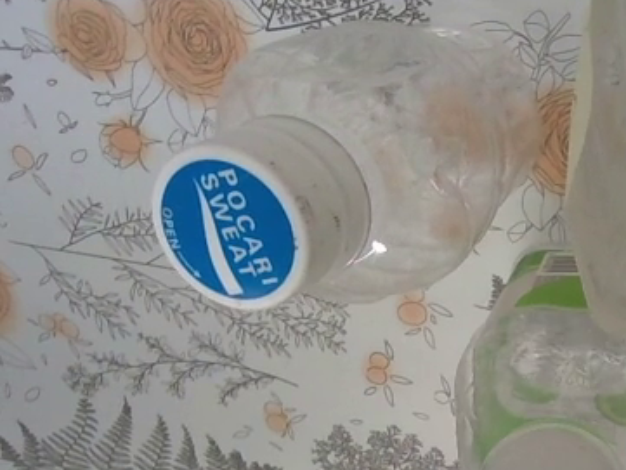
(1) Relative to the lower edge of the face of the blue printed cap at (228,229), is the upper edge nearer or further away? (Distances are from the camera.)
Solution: Nearer.
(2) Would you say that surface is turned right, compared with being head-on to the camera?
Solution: No.
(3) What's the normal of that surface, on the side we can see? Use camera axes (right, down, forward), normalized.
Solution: [-0.42, 0.26, -0.87]
